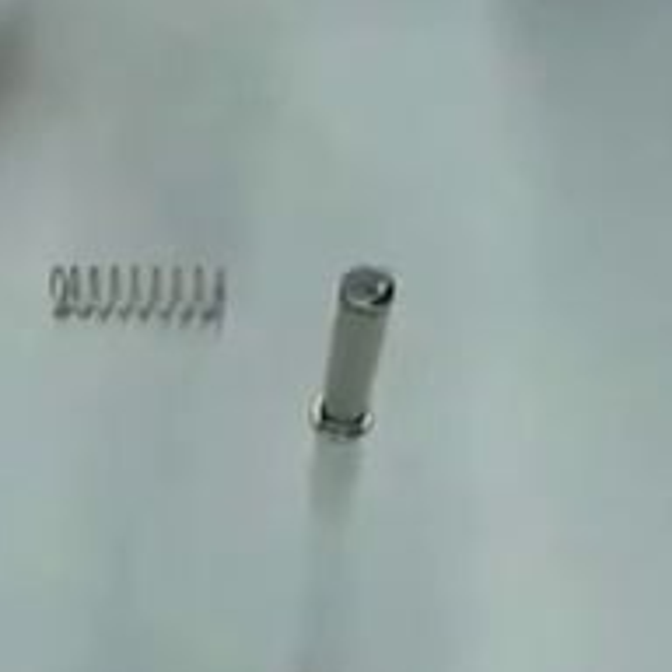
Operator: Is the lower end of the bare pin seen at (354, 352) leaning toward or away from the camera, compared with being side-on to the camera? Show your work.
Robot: Ends: lower (337, 438); upper (371, 266)
Axis, upper to lower (right, down, forward): [-0.09, 0.57, 0.82]
Result: Away
